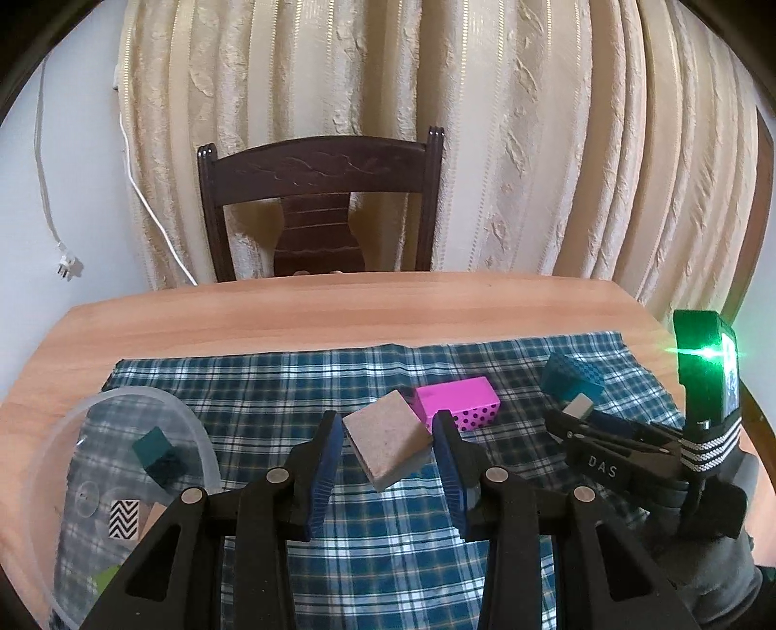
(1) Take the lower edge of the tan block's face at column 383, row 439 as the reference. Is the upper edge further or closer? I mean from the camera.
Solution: Further
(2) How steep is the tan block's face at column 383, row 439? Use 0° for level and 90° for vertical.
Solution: 10 degrees
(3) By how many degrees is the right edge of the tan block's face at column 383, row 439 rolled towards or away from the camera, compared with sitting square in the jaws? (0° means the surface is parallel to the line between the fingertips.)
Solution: 2 degrees towards
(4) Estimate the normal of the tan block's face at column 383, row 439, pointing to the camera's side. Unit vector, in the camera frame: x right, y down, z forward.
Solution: [-0.02, -0.73, -0.68]
